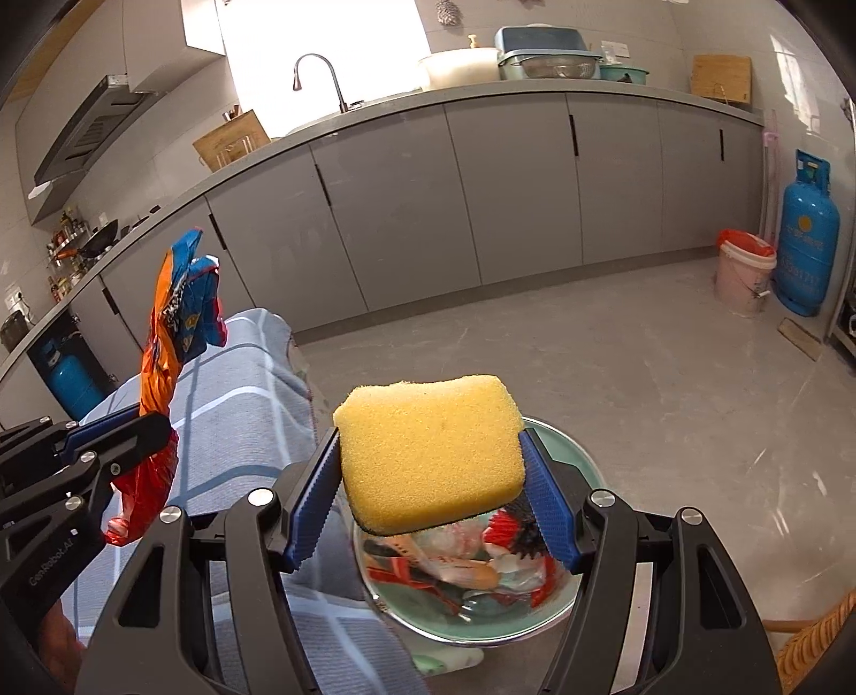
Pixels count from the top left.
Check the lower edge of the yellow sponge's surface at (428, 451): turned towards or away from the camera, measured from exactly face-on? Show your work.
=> Normal (right, down, forward): [0.09, -0.67, -0.73]
Result: Towards
